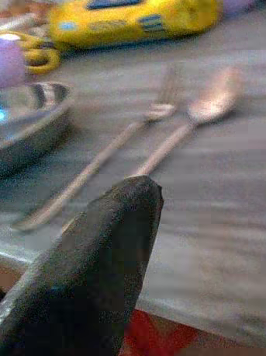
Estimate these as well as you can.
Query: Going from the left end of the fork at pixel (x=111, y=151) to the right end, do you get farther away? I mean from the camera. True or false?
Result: true
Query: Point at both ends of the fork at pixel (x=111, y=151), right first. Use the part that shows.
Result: (x=188, y=80) and (x=21, y=234)
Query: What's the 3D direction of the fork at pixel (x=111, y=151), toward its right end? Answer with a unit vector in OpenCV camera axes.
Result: [0.56, -0.65, 0.52]
